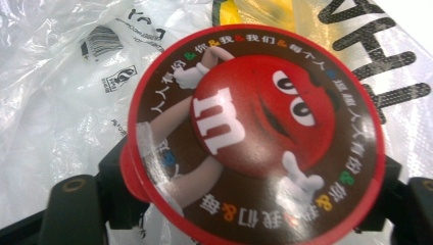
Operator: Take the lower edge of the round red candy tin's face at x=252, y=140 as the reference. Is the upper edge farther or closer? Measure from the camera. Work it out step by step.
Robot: Normal (right, down, forward): x=0.03, y=-0.42, z=-0.91
Result: farther
